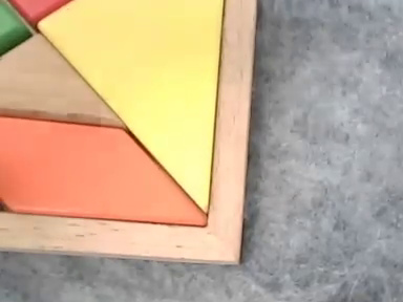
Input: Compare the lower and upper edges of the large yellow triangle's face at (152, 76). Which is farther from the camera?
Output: Upper.
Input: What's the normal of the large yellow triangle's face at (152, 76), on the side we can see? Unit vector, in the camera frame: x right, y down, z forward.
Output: x=-0.05, y=-0.35, z=-0.94
